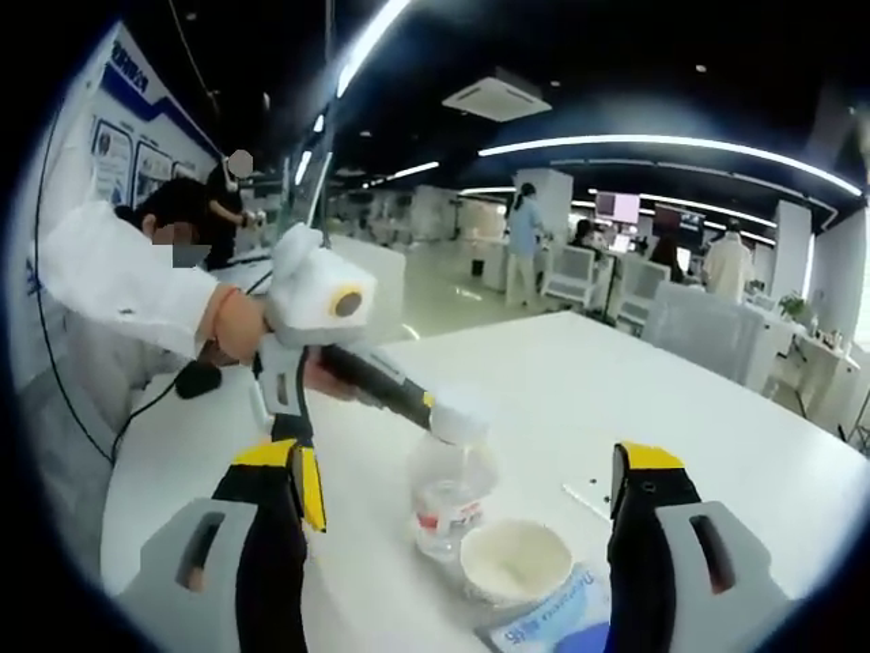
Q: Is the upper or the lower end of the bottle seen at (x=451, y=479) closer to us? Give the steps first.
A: Ends: lower (x=440, y=562); upper (x=460, y=393)
Axis, upper to lower (right, down, forward): x=-0.07, y=0.98, z=0.17
Result: the upper end
